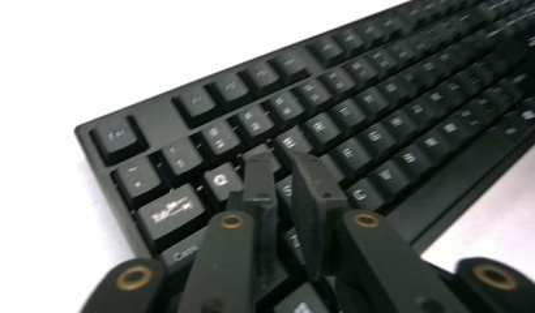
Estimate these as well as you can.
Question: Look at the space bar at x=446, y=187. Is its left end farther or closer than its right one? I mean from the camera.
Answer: Closer

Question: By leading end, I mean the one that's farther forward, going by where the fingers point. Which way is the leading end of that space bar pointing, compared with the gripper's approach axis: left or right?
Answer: Right

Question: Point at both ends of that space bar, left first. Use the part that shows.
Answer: x=397, y=232 and x=502, y=137

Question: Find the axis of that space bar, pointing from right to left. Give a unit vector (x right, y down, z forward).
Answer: (-0.80, 0.45, -0.40)

